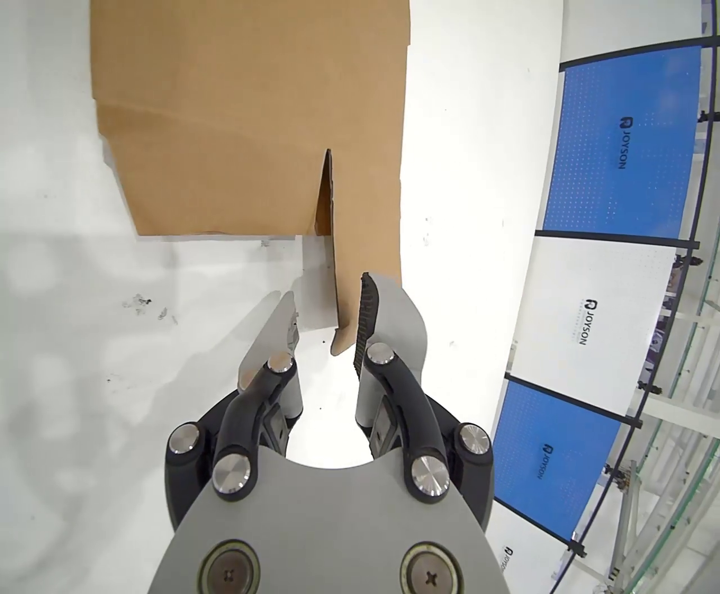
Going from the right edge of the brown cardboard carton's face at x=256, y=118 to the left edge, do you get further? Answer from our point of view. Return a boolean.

false

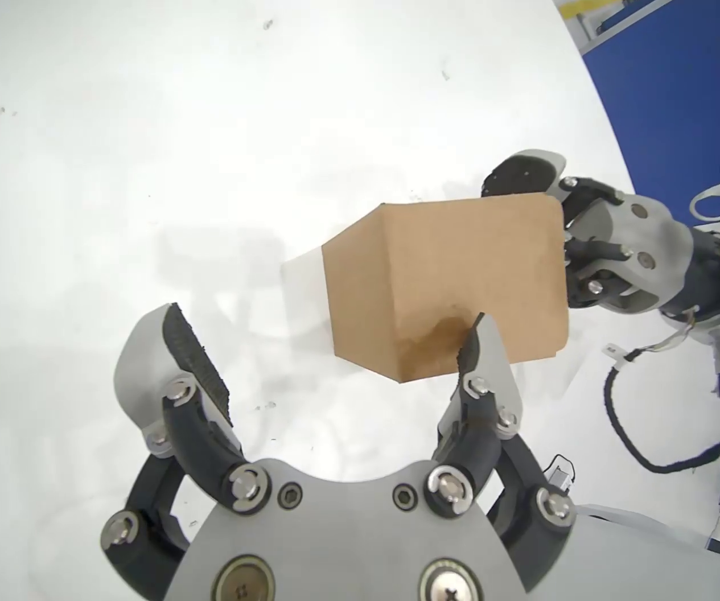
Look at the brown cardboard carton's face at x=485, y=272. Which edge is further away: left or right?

right

